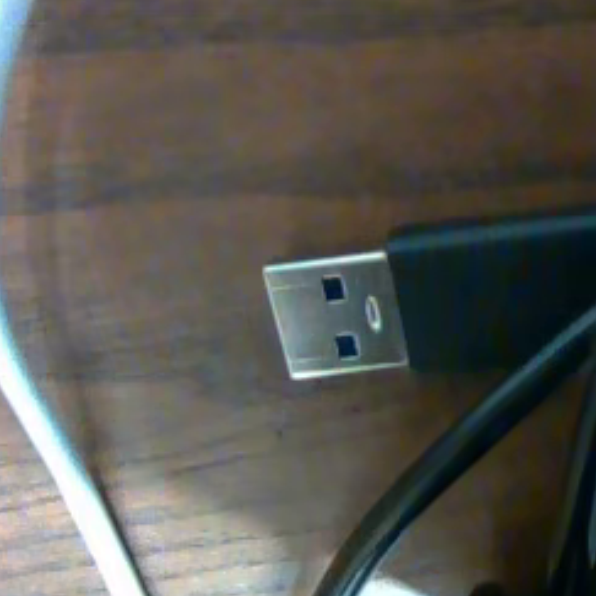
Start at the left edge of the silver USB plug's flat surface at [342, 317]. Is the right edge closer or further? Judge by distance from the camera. Closer
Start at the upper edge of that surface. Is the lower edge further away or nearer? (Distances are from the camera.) Further away
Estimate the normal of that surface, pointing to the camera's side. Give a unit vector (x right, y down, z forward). [-0.27, 0.35, -0.90]
